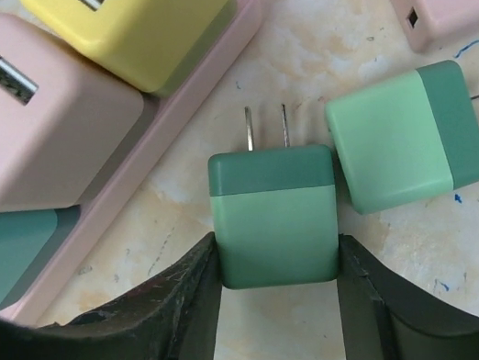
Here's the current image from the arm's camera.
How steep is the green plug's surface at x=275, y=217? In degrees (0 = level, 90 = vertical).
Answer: 4 deg
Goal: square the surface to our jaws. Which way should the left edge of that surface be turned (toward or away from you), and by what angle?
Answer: Turn it away from me by 1 deg
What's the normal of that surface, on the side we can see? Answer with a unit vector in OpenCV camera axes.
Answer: x=-0.12, y=0.04, z=-0.99
